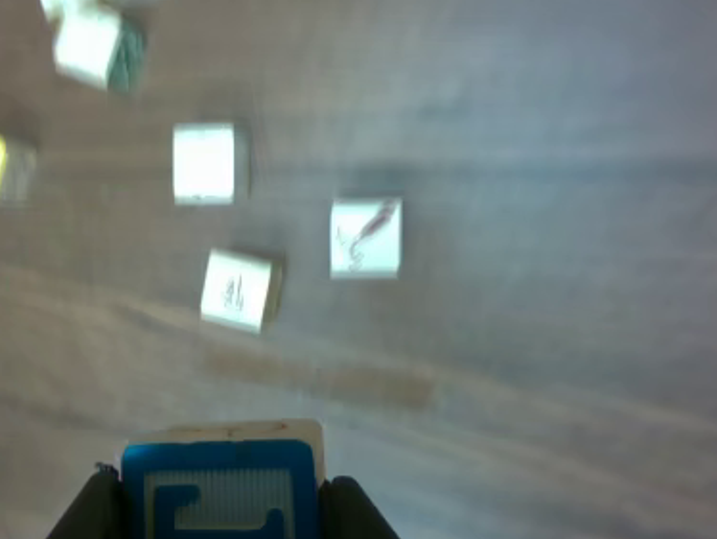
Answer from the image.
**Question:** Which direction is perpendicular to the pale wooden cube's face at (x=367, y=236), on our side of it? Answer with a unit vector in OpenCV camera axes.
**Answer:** [-0.08, 0.08, -0.99]

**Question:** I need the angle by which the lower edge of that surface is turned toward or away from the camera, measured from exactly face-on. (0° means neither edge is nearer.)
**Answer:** 2° away

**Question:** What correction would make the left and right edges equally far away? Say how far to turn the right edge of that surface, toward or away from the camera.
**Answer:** turn it 4° away from the camera

